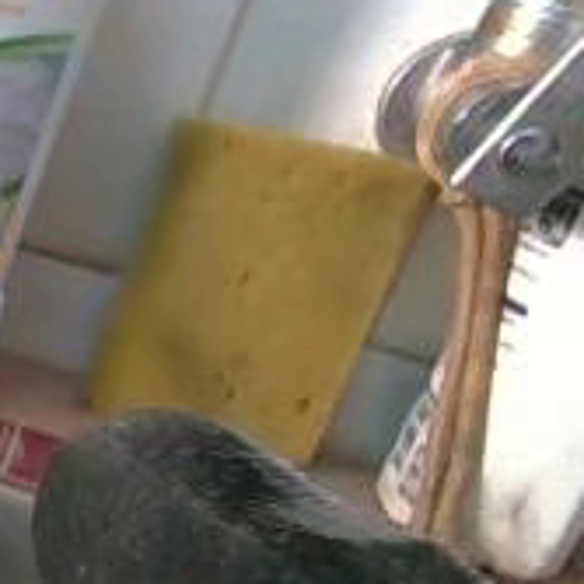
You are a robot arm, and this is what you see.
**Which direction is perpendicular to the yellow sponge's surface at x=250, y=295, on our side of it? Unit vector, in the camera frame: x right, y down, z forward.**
[0.16, 0.18, -0.97]

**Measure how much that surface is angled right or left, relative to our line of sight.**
Right by 8 degrees

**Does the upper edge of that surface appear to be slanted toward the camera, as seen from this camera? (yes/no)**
Yes

